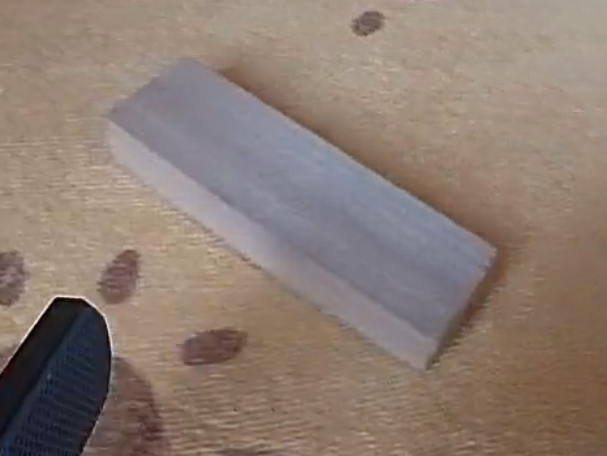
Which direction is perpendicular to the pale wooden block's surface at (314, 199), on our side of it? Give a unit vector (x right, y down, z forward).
[0.12, -0.55, -0.83]
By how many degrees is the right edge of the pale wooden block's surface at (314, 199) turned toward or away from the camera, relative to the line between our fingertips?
10 deg away from the camera.
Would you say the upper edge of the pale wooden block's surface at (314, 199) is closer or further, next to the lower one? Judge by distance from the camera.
Further.
